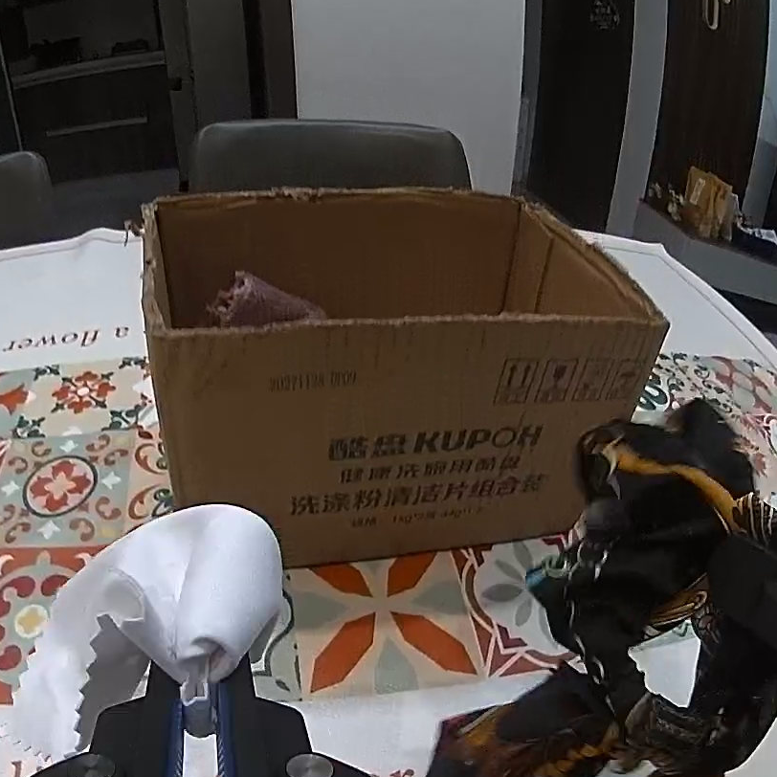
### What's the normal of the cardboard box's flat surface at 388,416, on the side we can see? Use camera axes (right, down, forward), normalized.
[0.28, 0.62, -0.73]

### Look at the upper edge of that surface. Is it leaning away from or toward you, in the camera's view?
Toward.

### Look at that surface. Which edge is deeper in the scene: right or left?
Right.

